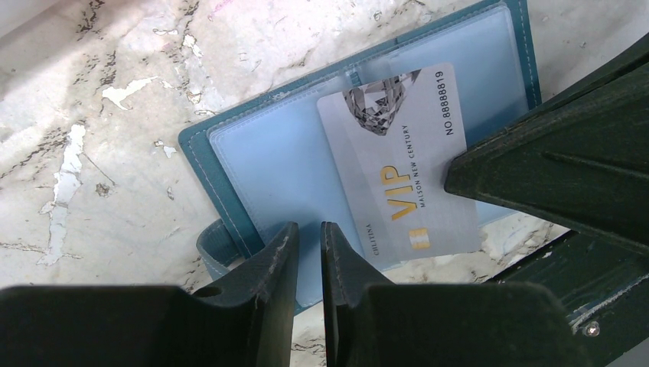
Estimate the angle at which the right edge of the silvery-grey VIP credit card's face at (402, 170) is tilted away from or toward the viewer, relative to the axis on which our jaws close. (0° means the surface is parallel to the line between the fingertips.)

away by 2°

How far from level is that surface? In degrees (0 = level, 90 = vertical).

13°

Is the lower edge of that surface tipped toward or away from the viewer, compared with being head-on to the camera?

away

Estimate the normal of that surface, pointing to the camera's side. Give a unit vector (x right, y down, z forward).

(0.04, 0.35, -0.93)

